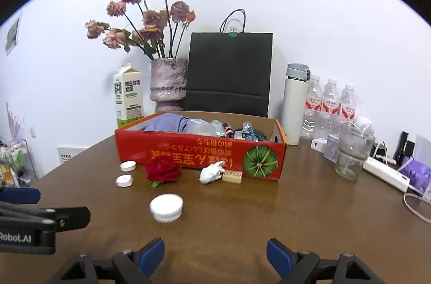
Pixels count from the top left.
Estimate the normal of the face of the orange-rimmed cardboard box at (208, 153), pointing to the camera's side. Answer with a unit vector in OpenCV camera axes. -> [-0.22, 0.33, -0.92]
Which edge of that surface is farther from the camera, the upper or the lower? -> lower
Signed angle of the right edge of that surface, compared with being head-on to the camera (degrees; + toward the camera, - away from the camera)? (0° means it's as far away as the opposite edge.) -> 16
